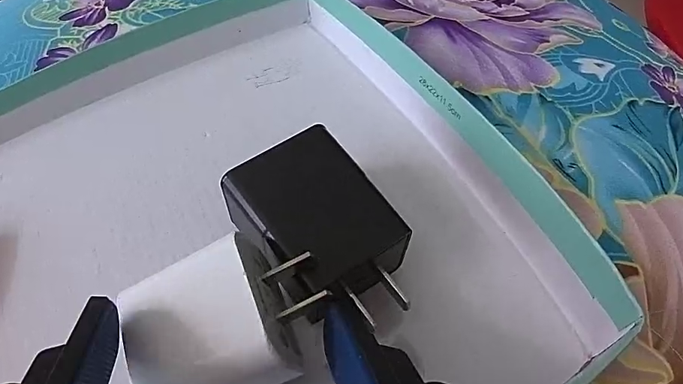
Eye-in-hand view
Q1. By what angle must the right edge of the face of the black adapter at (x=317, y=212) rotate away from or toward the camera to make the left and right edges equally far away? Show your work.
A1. Normal (right, down, forward): [0.07, -0.55, -0.83]
Result: turn it 2° toward the camera

